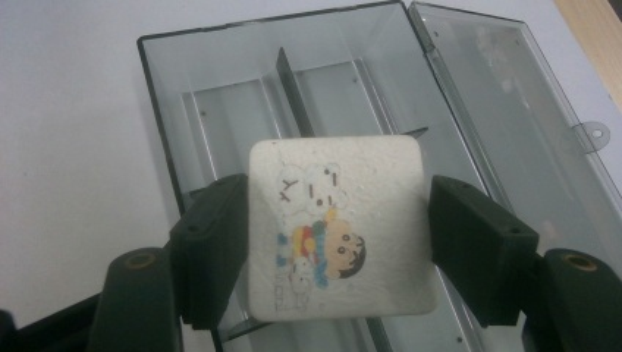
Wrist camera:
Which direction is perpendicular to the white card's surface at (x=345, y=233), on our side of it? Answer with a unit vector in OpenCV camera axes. [0.01, -0.16, -0.99]
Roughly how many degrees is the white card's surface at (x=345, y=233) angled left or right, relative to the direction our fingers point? 0°.
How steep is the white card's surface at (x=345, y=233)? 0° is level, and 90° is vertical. 12°.
